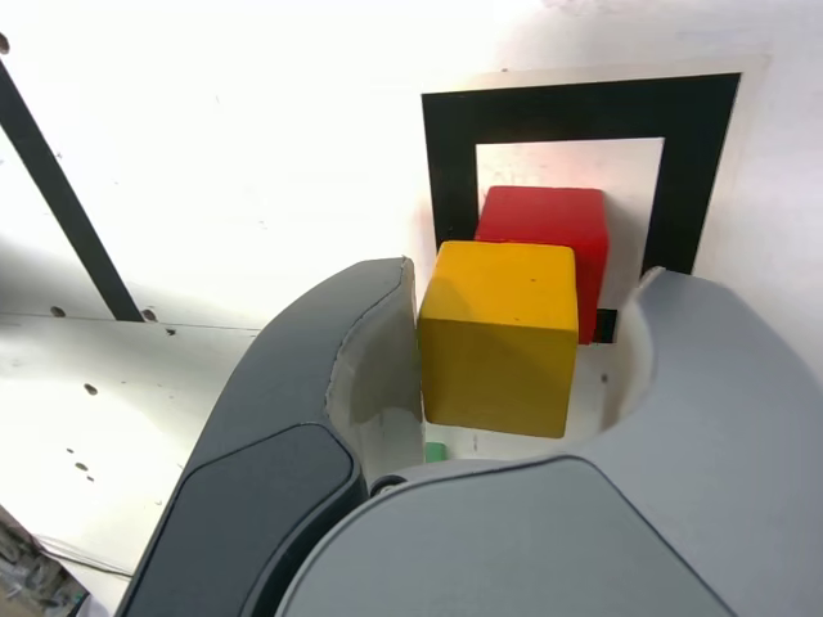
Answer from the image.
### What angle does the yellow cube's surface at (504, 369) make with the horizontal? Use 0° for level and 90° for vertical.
13°.

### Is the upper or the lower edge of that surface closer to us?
Upper.

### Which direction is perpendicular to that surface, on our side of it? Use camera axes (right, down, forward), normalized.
[-0.24, 0.39, -0.89]

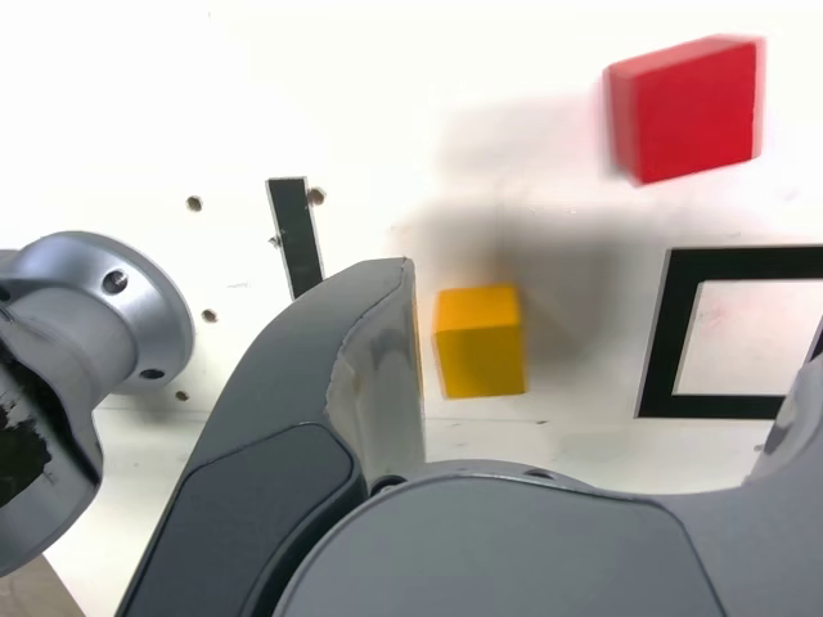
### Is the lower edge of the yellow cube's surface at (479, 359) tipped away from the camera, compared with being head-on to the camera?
Yes.

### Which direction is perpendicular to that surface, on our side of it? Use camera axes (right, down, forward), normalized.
[-0.11, 0.48, -0.87]

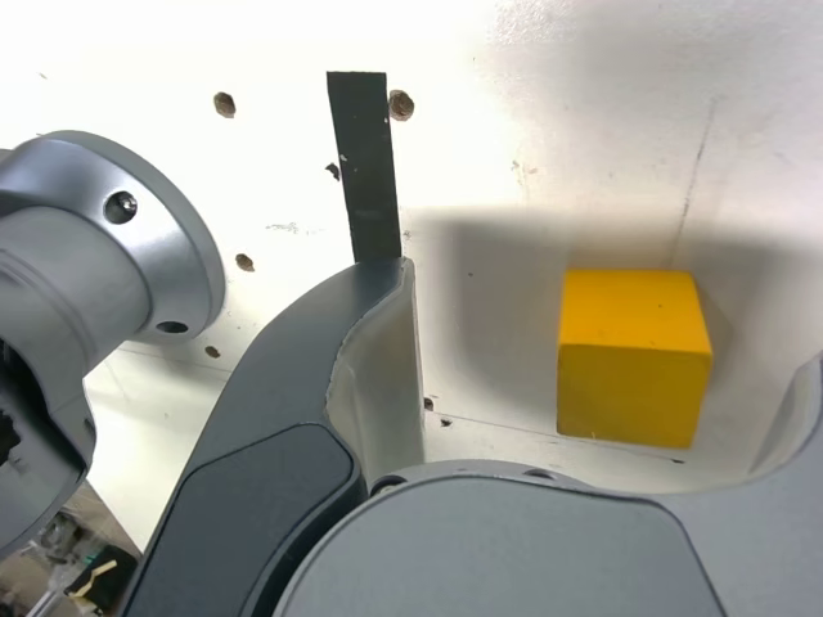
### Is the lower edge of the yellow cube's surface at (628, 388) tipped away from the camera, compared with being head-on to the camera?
Yes.

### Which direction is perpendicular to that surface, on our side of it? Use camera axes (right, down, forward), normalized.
[-0.28, 0.57, -0.77]

